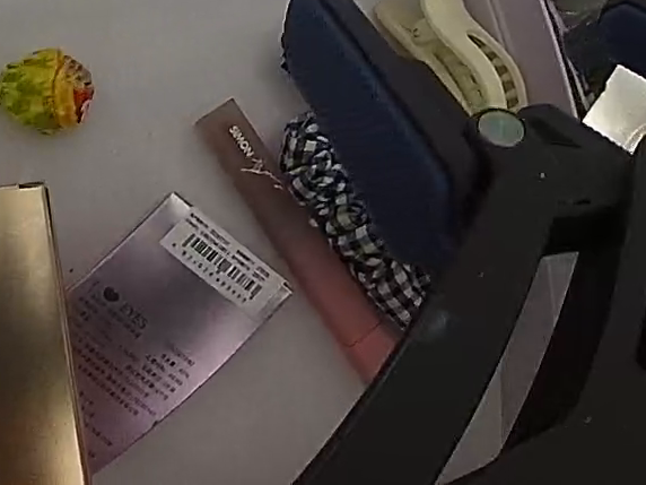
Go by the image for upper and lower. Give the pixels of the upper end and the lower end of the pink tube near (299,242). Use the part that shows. (210,110) and (385,370)
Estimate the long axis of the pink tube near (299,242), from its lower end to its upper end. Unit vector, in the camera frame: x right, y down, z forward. [-0.55, -0.82, -0.17]
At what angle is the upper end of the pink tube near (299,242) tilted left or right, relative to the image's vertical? Left by 34°.
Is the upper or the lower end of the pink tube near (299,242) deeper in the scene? Lower.
